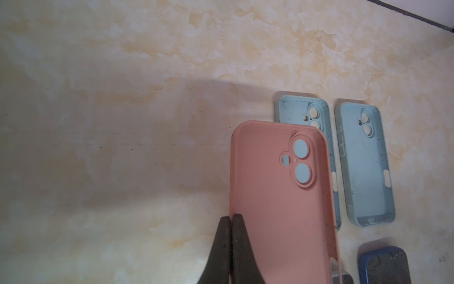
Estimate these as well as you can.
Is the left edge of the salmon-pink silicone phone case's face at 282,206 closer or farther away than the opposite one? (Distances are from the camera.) closer
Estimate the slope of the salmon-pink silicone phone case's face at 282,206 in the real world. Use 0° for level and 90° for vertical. 2 degrees
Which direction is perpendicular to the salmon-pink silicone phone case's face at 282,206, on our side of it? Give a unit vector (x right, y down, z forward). x=0.29, y=-0.16, z=-0.94
